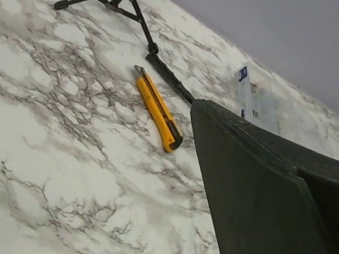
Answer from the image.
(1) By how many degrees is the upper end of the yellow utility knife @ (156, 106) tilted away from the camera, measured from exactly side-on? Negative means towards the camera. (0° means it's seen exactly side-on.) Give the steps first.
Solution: Ends: upper (136, 65); lower (178, 148)
Axis, lower to upper (right, down, forward): x=-0.44, y=-0.88, z=0.18
Result: 14
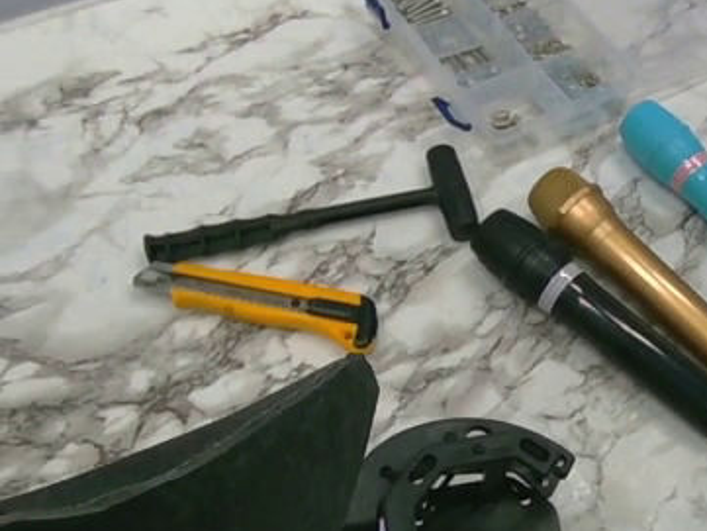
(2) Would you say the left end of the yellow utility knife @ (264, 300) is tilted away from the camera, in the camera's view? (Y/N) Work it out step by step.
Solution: Ends: left (136, 272); right (378, 325)
Axis, right to left (right, down, forward): x=-0.94, y=-0.22, z=0.27
Result: Y
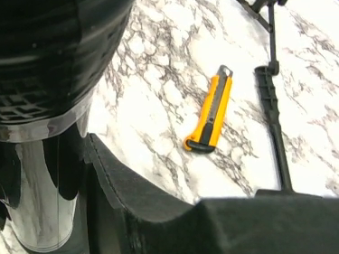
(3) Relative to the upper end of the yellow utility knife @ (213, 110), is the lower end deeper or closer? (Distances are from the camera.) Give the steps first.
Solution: Ends: lower (198, 154); upper (227, 66)
Axis, upper to lower (right, down, forward): x=-0.31, y=0.82, z=-0.48
Result: Closer.
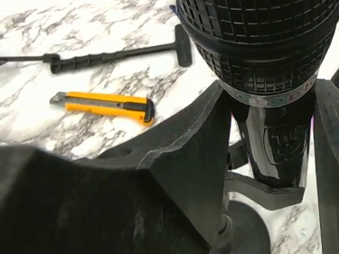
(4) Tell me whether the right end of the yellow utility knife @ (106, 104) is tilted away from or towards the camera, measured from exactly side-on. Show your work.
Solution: Ends: right (155, 111); left (50, 98)
Axis, left to right (right, down, forward): x=0.95, y=0.15, z=-0.27
Result: Towards.
